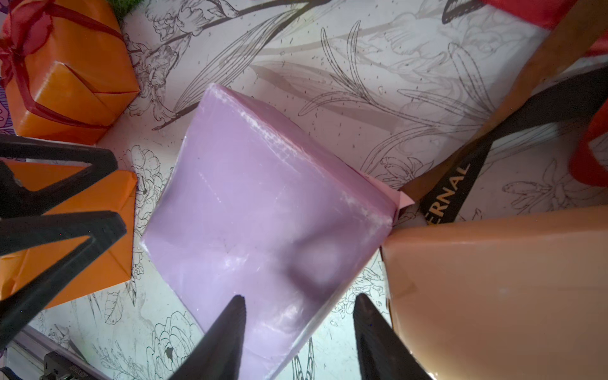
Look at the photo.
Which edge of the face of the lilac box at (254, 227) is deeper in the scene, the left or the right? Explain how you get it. Normal (right, down, forward): (-0.37, 0.04, -0.93)
Result: left
